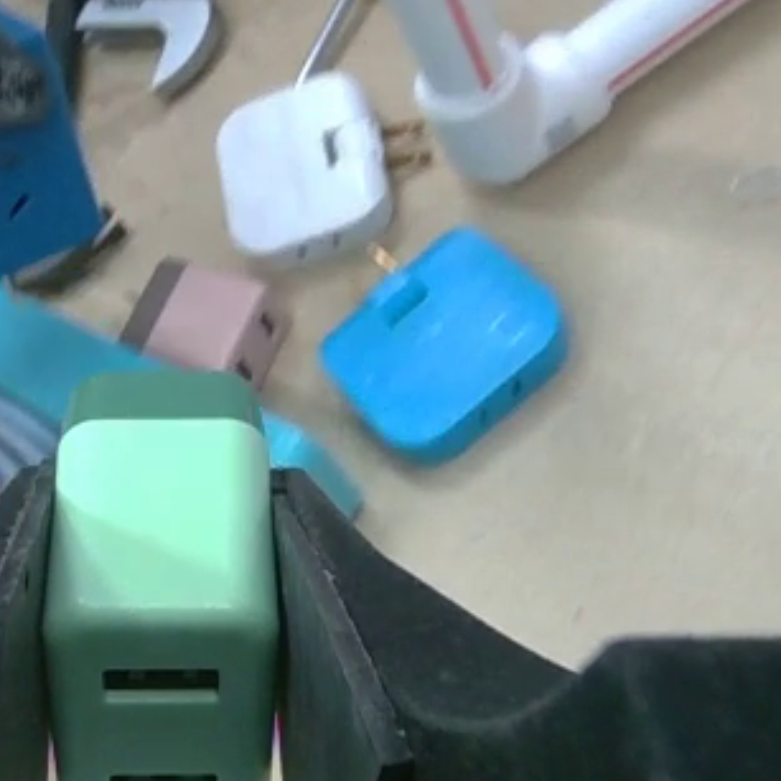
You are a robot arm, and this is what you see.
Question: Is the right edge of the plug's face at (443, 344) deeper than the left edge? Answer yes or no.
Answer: no

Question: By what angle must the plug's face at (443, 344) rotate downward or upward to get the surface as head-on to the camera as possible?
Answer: turn it 28 degrees down

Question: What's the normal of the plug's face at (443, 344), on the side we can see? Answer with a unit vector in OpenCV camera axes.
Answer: (-0.32, -0.42, -0.85)

